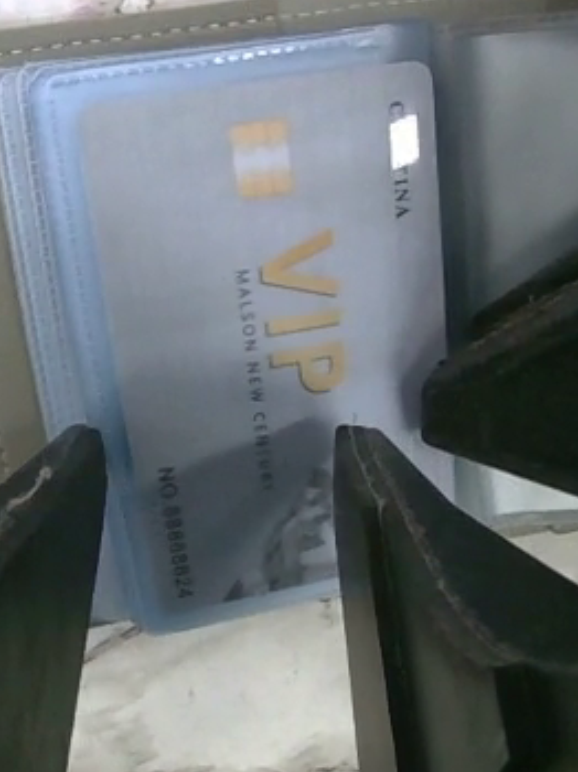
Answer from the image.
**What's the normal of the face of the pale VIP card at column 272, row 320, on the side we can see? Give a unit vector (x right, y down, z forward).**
(0.19, 0.36, -0.91)

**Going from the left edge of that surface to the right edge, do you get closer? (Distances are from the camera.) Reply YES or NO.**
NO

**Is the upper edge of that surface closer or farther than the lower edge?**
closer

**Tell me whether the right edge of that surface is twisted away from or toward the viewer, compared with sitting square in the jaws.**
away

